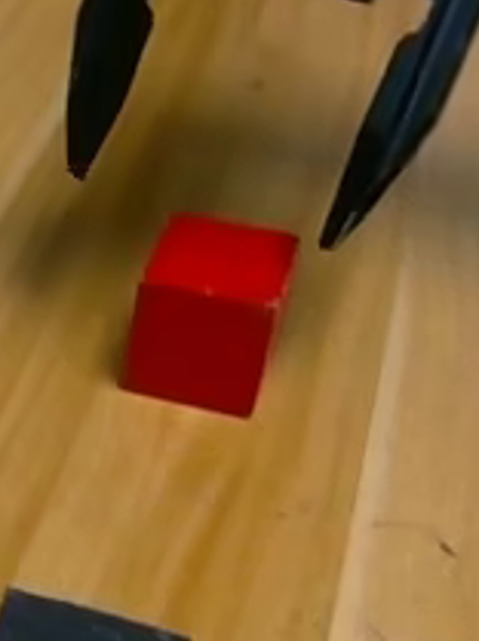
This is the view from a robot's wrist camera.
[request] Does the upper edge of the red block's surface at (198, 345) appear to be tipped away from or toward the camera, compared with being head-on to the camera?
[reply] toward the camera
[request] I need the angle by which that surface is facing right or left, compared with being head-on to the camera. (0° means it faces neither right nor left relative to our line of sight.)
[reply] 13 degrees left
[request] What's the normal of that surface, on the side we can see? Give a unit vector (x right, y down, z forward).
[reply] x=-0.18, y=0.46, z=-0.87
